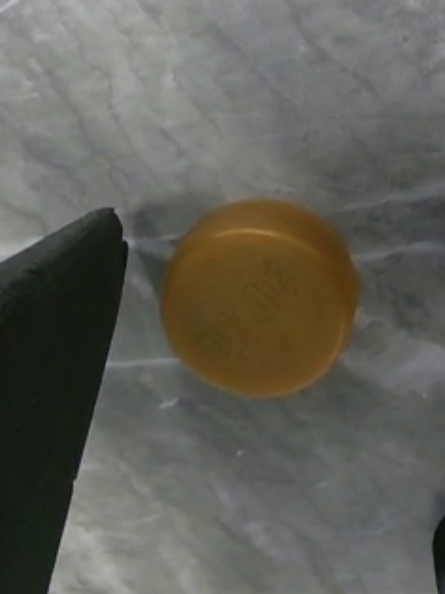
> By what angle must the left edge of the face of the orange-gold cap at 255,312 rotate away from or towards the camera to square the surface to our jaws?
Turn it 5 deg towards the camera
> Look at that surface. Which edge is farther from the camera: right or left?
The left edge
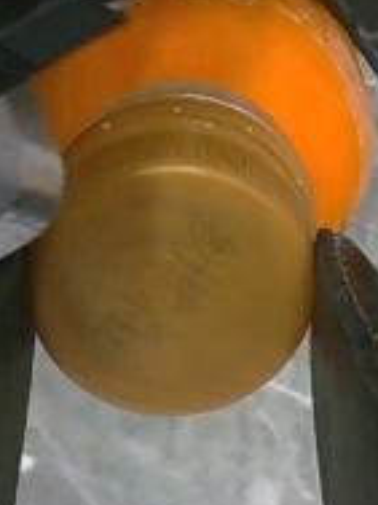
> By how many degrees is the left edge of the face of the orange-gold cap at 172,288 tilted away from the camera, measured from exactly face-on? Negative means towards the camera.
1
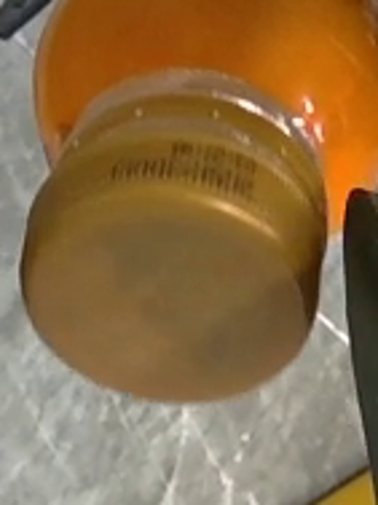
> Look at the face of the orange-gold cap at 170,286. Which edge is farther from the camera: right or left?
The left edge
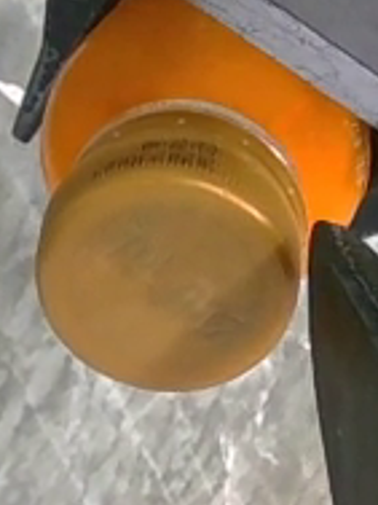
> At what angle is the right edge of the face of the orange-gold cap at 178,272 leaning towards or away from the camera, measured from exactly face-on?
9 deg towards the camera
